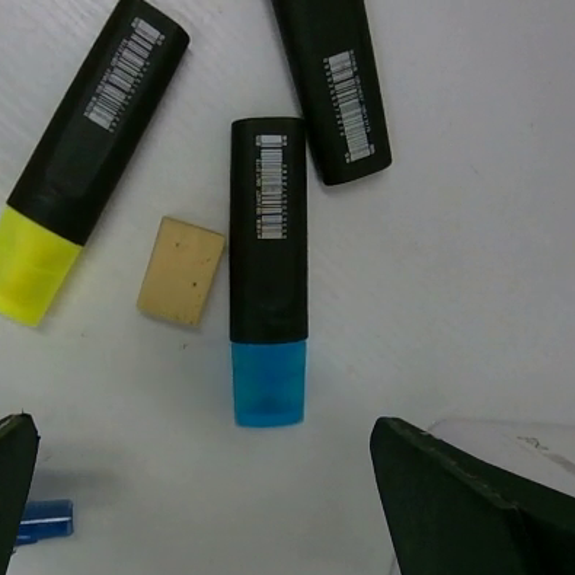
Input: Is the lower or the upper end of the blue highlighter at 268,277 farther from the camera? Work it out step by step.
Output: Ends: lower 269,427; upper 266,118
Axis, upper to lower (right, down, forward): [0.01, 0.99, 0.16]
Result: lower
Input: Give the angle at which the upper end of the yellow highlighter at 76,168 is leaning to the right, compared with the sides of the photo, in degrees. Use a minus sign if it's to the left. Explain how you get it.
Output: Ends: upper 161,11; lower 0,313
Result: 28
